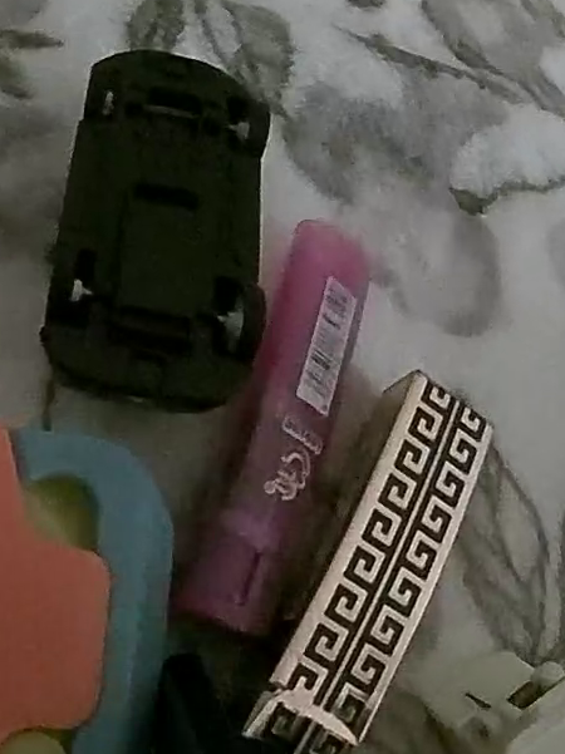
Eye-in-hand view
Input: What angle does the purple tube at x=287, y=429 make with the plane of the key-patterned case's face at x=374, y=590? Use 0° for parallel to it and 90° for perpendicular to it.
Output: 1°.
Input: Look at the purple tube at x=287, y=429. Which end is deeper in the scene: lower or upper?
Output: Upper.
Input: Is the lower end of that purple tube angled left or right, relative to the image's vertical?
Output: Left.
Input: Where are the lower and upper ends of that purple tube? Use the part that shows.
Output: x=230, y=633 and x=331, y=222
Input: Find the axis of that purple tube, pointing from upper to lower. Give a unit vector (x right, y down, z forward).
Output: x=-0.22, y=0.88, z=-0.43
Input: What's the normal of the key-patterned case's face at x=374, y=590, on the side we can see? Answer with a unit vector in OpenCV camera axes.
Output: x=0.38, y=-0.35, z=-0.86
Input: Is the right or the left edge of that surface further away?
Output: Right.
